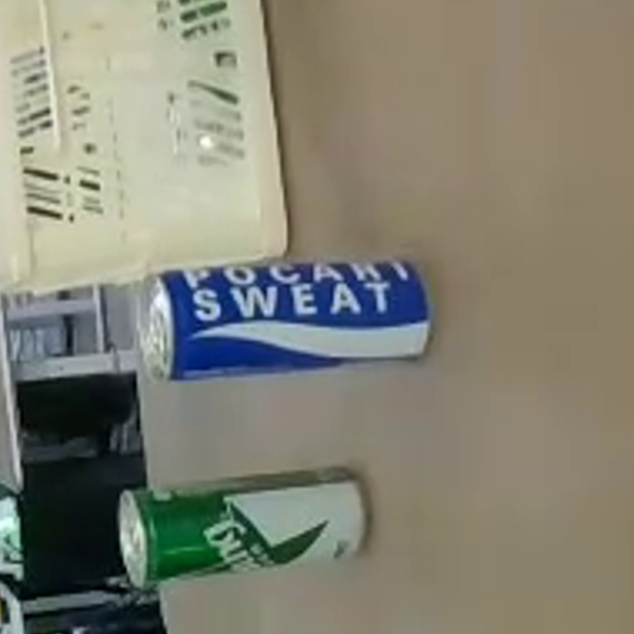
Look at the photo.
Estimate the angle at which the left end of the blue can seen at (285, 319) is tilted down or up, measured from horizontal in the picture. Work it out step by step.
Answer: Ends: left (141, 336); right (429, 305)
Result: 6° down
